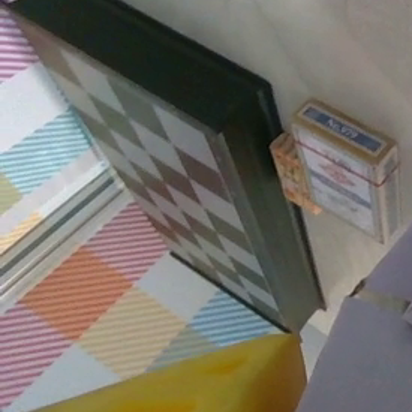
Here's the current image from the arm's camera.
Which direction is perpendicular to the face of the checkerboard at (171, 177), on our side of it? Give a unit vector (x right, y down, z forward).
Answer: (-0.67, 0.70, -0.24)
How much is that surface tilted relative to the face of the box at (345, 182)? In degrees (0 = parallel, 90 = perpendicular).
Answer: 0°
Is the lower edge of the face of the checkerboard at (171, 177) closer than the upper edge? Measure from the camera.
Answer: nope
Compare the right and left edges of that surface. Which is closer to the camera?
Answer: the right edge
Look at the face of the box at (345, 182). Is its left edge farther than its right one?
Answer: yep
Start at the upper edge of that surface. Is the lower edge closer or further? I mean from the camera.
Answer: further
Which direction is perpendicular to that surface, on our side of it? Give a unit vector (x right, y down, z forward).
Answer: (-0.67, 0.71, -0.24)
